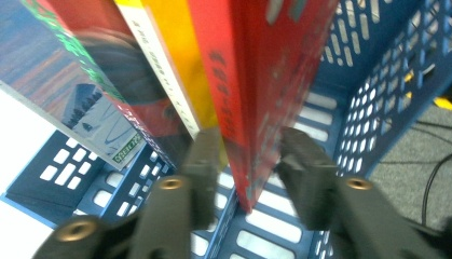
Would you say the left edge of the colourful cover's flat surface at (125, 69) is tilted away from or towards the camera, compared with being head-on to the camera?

Towards the camera

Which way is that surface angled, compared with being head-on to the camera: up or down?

Down

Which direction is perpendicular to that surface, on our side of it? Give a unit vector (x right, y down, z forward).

[0.85, 0.44, -0.30]

